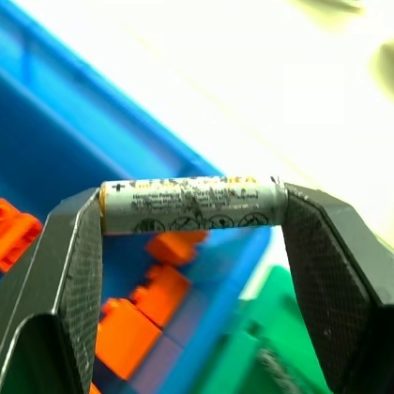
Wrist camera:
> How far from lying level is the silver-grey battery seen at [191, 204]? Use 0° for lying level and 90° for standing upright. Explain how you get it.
Ends: right [286, 201]; left [100, 208]
Axis, left to right (right, down, forward): (1.00, -0.04, 0.09)
Up: (0.38, -0.31, -0.87)
Result: 18 degrees
